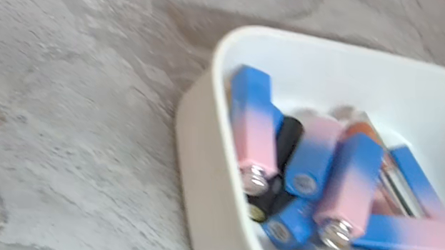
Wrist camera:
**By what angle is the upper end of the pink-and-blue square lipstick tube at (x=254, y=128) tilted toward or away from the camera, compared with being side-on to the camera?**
Away by 32 degrees

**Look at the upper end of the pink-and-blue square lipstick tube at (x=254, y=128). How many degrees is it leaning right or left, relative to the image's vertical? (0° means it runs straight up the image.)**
Left by 5 degrees

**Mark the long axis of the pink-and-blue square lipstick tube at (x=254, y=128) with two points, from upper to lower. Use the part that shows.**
(x=249, y=65) and (x=260, y=193)

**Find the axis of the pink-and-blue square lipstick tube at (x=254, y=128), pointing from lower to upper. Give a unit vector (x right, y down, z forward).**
(-0.02, -0.85, 0.52)

